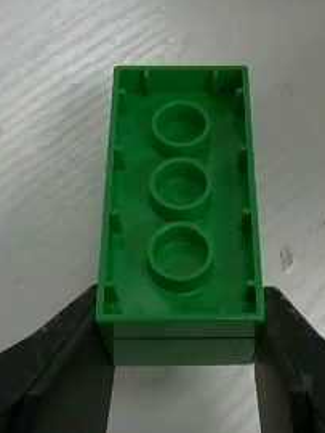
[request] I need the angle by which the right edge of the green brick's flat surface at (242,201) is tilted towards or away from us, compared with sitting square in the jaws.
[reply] away by 2 deg
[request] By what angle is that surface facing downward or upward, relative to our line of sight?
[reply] up by 29 deg
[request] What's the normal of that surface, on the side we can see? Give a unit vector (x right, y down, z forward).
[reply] (-0.06, -0.47, -0.88)
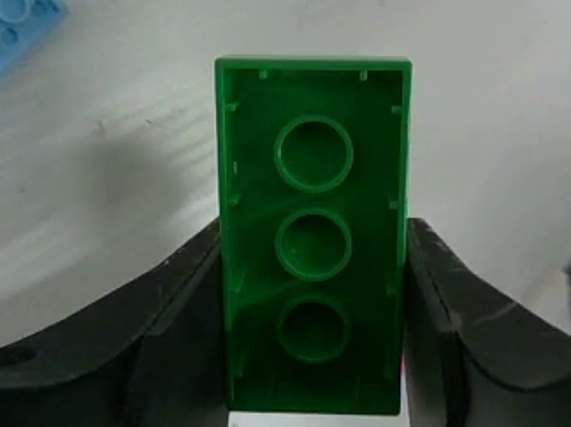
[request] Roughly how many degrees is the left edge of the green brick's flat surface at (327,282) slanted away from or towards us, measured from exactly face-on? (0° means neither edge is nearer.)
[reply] away by 2 deg
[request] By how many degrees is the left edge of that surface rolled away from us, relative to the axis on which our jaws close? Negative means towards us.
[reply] -1
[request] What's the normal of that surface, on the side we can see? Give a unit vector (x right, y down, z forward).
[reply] (-0.09, 0.22, -0.97)
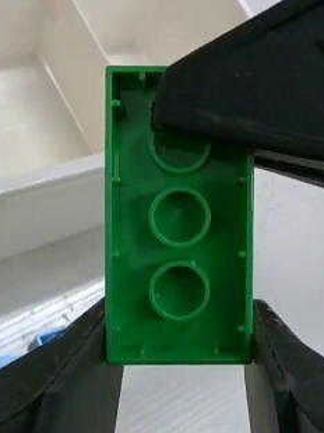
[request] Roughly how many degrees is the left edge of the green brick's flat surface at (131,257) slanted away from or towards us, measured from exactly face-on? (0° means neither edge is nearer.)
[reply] away by 8 deg
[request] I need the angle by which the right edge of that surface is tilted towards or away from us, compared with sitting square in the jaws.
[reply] away by 1 deg
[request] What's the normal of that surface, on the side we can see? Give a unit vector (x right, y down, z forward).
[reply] (-0.08, -0.04, -1.00)
